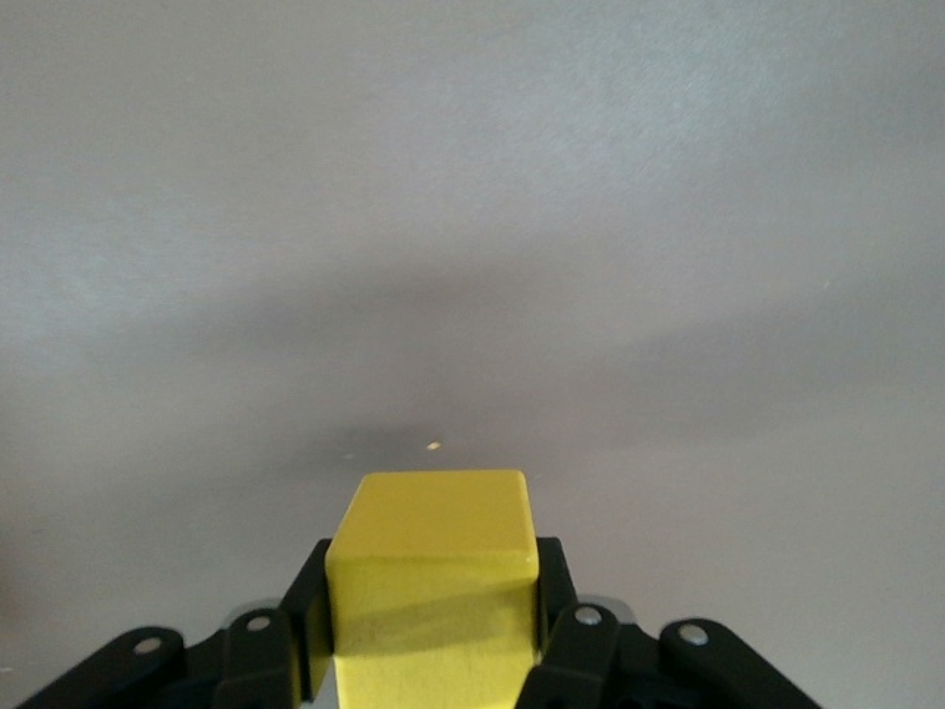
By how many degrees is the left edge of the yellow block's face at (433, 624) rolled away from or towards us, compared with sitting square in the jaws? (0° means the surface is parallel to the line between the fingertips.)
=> 2° away.
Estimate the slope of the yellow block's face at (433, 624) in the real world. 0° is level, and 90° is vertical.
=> 7°.
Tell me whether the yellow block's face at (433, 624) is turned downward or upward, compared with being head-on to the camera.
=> Down.
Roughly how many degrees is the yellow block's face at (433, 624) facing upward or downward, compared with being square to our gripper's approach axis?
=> 2° down.
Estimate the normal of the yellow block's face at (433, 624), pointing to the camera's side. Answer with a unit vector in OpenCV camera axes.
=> [-0.03, 0.15, -0.99]
